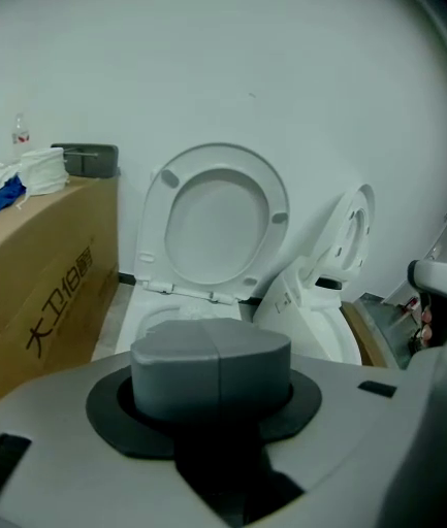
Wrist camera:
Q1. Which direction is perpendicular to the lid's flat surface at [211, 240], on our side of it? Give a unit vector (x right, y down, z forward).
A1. x=0.19, y=0.52, z=-0.83

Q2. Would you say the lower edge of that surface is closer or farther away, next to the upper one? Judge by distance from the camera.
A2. Farther away

